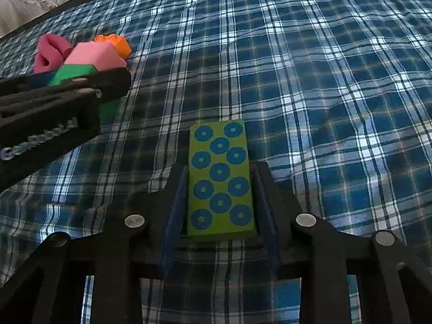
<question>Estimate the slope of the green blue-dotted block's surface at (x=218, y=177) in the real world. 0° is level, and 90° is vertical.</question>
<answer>7°</answer>
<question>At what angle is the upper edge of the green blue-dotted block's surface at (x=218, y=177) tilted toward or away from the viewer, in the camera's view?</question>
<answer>26° away</answer>
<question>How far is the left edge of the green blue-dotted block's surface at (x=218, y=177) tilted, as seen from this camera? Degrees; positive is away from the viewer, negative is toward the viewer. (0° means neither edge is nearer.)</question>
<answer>7</answer>
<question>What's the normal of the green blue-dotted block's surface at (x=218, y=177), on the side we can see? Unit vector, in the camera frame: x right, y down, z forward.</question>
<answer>[-0.12, -0.48, -0.87]</answer>
